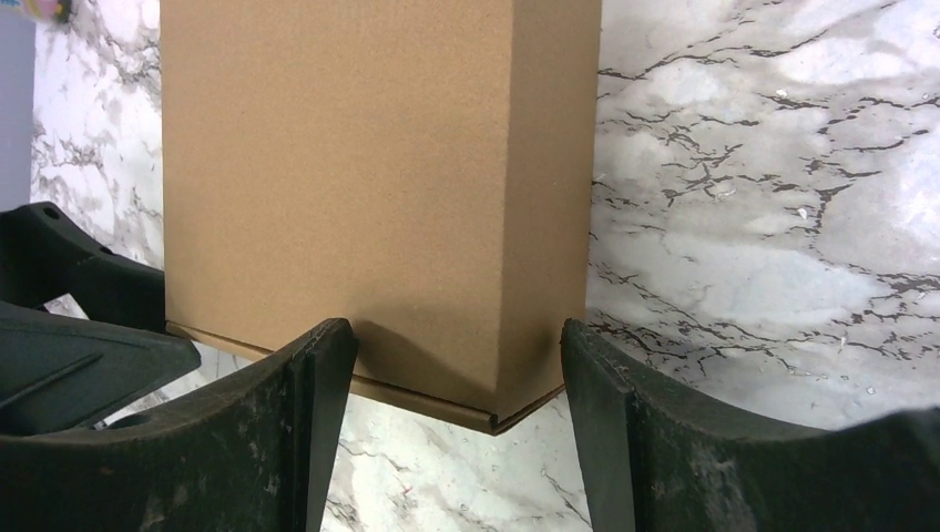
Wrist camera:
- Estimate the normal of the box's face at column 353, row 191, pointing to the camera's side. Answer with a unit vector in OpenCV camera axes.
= x=-0.54, y=0.06, z=-0.84
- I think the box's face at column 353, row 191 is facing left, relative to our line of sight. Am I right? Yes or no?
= yes
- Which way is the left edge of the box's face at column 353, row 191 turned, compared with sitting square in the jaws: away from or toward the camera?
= away
